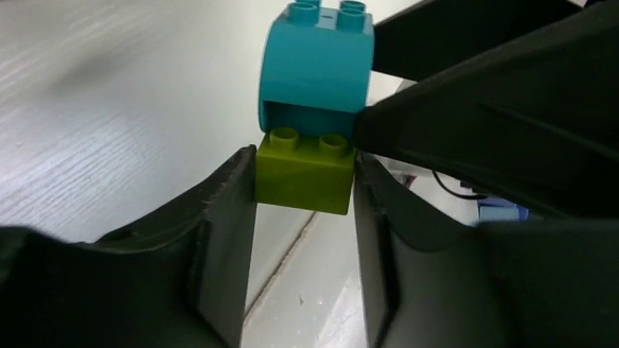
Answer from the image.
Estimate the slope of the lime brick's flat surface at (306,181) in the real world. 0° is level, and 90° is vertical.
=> 66°
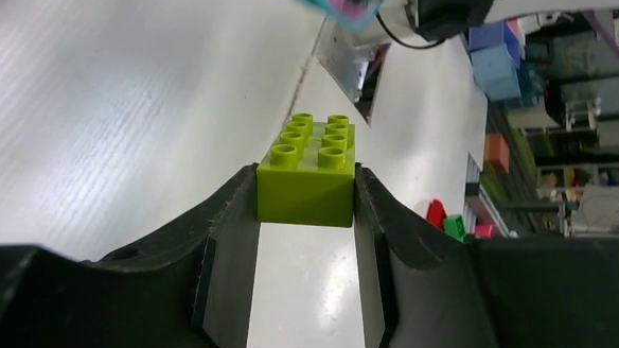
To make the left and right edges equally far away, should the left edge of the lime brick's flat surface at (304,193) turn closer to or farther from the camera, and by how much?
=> Turn it 7° closer to the camera
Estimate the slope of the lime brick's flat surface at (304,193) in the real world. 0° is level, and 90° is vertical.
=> 61°
